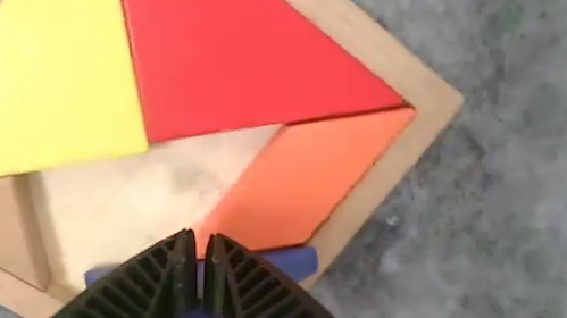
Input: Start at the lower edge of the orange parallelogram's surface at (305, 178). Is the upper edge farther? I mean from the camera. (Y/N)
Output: N
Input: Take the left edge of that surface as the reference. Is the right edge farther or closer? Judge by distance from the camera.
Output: Farther.
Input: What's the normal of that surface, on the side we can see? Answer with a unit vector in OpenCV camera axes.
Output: x=0.18, y=0.26, z=-0.95
